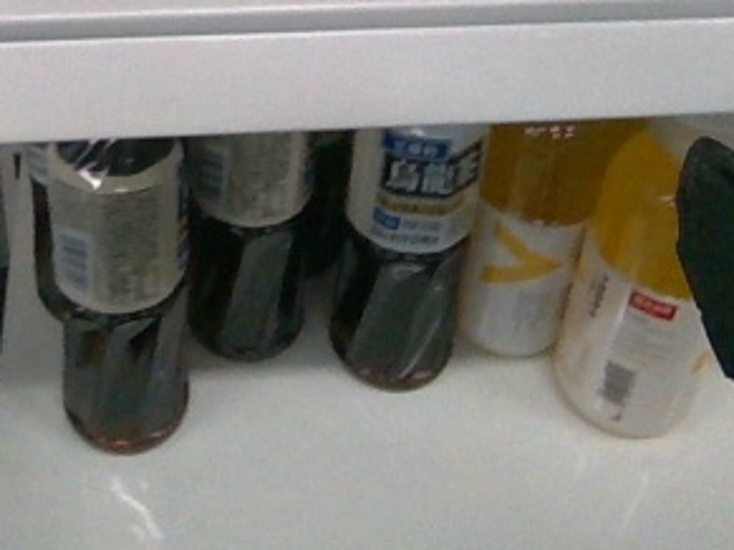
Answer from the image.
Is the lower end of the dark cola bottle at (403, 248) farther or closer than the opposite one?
farther

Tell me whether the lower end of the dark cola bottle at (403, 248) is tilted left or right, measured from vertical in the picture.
left

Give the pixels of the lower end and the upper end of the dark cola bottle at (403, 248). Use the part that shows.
(380, 387) and (425, 115)

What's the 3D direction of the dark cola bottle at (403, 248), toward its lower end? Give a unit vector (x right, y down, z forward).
x=-0.11, y=0.69, z=0.72

